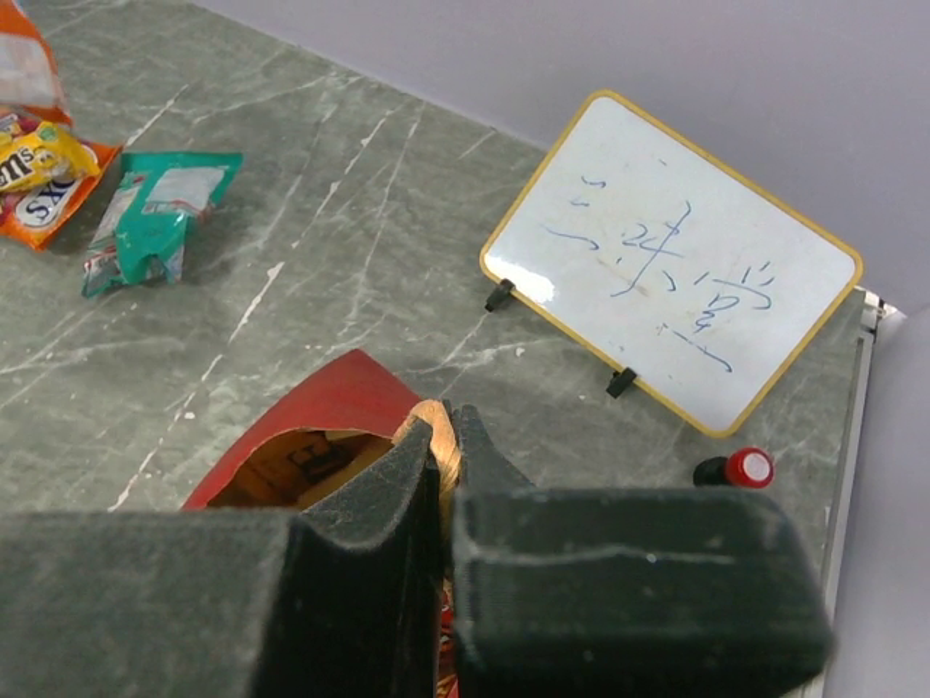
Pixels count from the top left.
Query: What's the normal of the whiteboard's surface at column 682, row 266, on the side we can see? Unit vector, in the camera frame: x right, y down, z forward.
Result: (-0.20, 0.07, -0.98)
